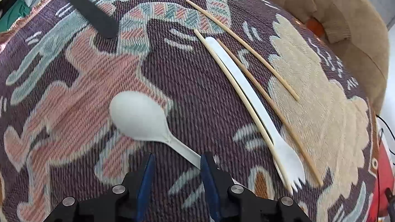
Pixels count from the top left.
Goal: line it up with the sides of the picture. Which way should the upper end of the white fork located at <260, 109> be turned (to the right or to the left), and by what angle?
turn it right by 31 degrees
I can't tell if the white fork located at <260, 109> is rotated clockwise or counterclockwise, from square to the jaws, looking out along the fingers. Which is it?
CCW
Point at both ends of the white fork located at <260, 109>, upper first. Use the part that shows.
<207, 36> and <300, 189>
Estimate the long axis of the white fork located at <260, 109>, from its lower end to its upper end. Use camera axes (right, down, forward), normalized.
(-0.48, -0.84, 0.26)
